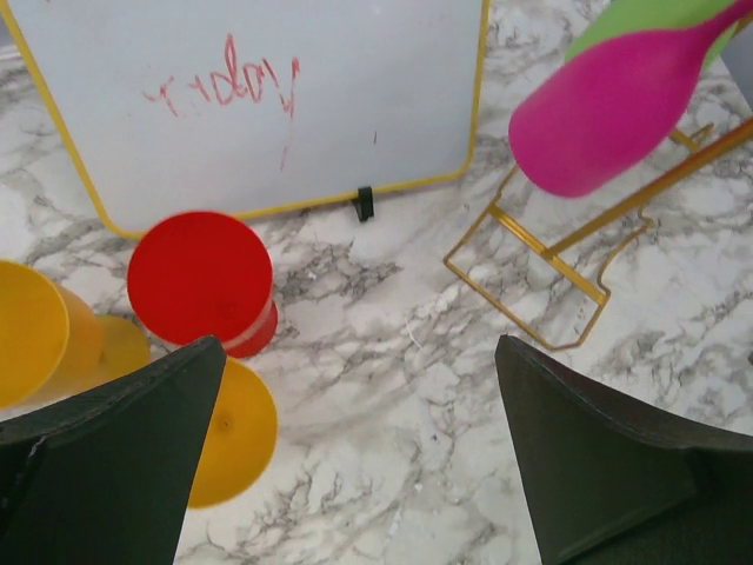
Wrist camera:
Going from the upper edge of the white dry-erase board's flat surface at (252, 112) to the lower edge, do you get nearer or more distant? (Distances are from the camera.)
more distant

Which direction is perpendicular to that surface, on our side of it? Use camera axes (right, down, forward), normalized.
[0.32, 0.59, -0.74]

